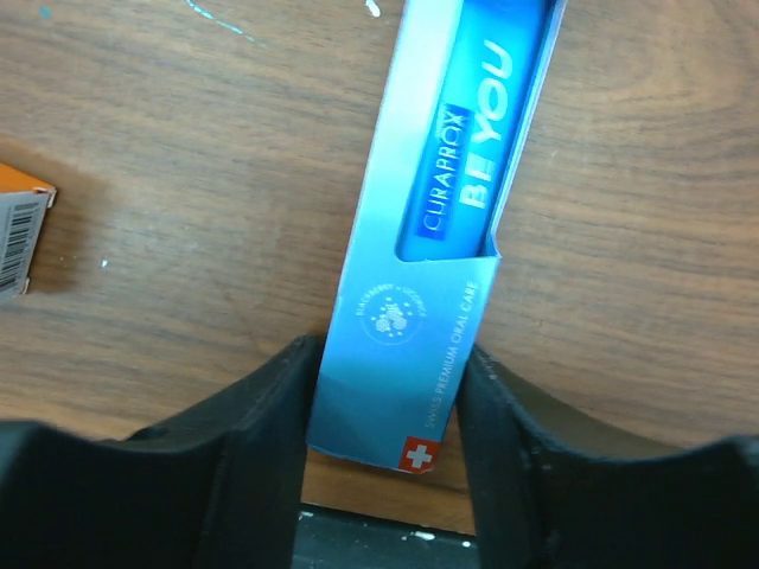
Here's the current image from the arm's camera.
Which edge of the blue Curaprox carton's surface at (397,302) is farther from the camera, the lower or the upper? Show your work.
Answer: Normal (right, down, forward): [-0.01, 0.23, -0.97]
Result: lower
